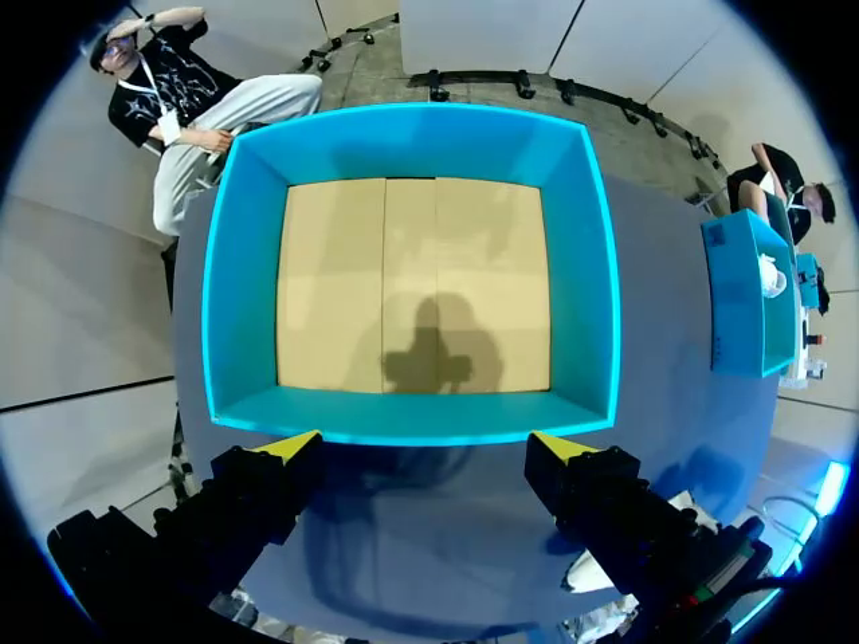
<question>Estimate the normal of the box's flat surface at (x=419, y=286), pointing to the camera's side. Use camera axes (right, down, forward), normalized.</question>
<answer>x=0.02, y=-0.02, z=-1.00</answer>
